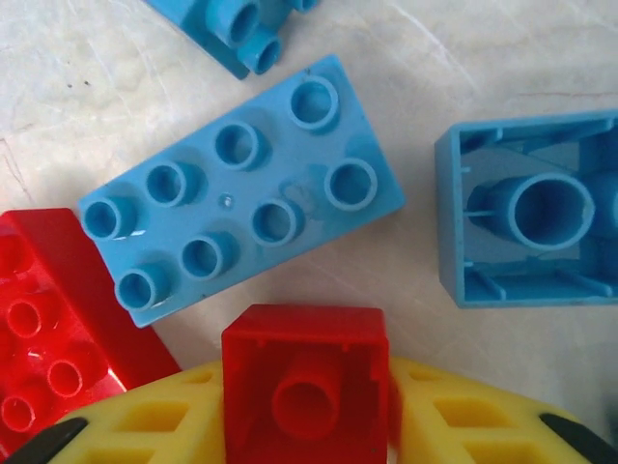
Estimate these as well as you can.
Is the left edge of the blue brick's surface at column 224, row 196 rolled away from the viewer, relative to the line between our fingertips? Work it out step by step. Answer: Normal (right, down, forward): (-0.16, 0.12, -0.98)
Line between the fingertips: (1.00, -0.01, 0.00)
Result: yes
